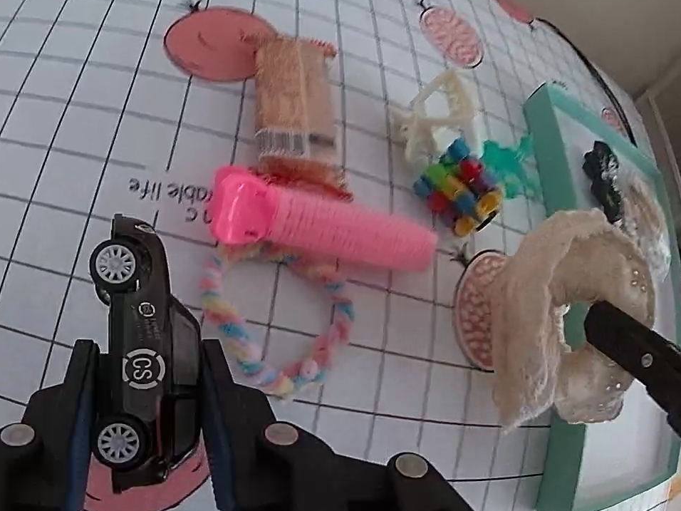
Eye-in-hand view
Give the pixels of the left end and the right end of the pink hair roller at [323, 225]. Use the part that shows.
[209, 200] and [434, 253]

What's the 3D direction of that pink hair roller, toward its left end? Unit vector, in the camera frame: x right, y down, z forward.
(-0.87, -0.19, -0.46)

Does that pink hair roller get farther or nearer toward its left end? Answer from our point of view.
Nearer

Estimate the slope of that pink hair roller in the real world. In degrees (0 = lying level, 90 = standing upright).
5°

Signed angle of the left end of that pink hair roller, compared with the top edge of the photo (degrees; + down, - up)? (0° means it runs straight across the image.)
-13

